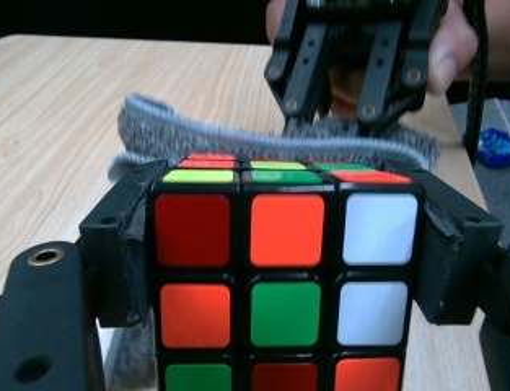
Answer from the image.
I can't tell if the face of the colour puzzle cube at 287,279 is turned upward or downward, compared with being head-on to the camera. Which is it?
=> downward
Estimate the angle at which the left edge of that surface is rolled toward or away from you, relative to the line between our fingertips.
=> 2° toward me
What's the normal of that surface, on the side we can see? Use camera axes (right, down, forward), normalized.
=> x=0.05, y=0.17, z=-0.98
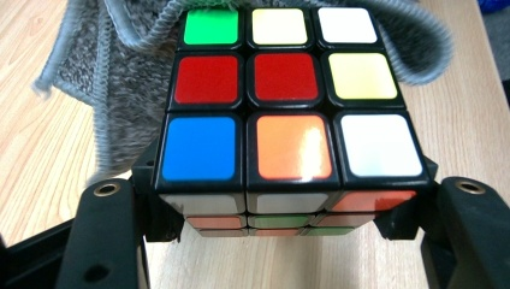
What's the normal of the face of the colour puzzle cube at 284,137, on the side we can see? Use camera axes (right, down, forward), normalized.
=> x=0.02, y=-0.42, z=-0.91
